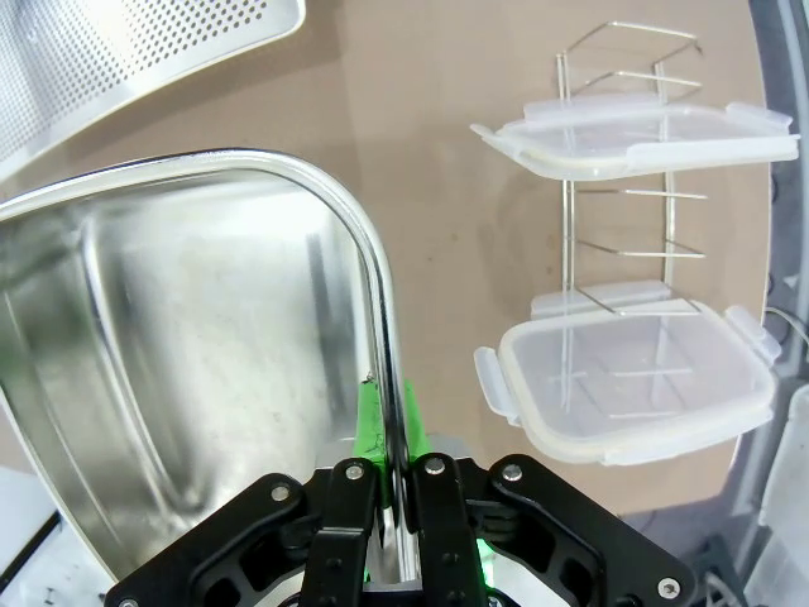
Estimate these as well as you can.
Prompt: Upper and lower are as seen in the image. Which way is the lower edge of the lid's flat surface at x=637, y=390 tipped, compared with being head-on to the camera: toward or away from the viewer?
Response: Toward the viewer.

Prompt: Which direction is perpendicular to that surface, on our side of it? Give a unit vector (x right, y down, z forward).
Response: [-0.12, -0.92, -0.37]

